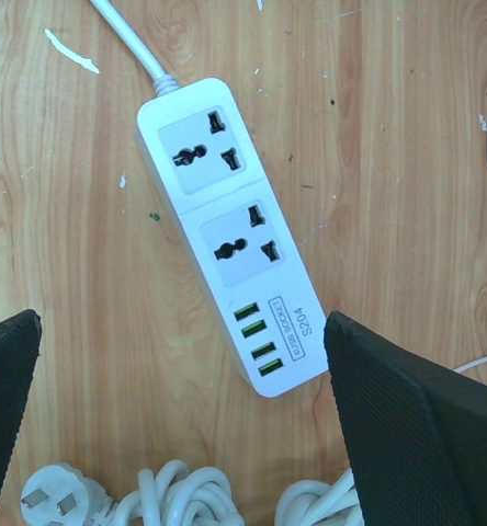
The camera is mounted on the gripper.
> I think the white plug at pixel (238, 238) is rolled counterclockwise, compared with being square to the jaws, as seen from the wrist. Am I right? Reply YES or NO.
YES
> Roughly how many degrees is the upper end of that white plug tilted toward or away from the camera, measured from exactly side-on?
6° toward the camera.
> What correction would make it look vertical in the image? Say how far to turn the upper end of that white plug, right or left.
Turn it 22° right.
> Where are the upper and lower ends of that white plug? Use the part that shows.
(178, 88) and (296, 388)
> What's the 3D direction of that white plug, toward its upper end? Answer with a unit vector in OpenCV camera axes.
[-0.36, -0.92, -0.14]
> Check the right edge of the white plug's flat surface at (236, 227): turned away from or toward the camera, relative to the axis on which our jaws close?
Away from the camera.
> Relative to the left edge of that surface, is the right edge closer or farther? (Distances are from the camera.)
Farther.
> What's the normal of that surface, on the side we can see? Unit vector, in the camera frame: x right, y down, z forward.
[0.25, 0.05, -0.97]
